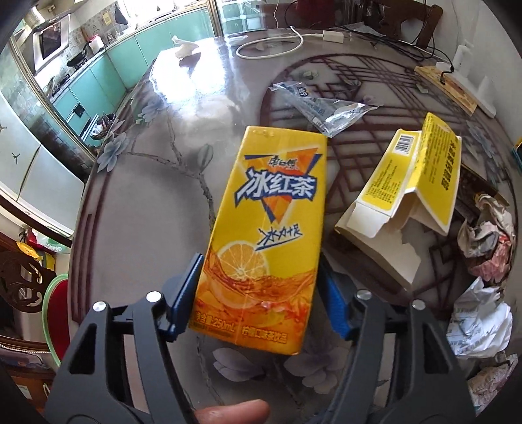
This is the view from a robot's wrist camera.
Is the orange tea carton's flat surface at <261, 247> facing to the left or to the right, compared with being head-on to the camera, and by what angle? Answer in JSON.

{"direction": "left", "degrees": 5}

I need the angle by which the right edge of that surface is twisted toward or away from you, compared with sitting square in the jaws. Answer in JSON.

{"direction": "toward", "degrees": 6}

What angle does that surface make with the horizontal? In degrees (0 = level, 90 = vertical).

2 degrees.

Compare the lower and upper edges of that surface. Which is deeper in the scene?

Upper.

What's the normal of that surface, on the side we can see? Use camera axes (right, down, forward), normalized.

(-0.09, -0.38, -0.92)

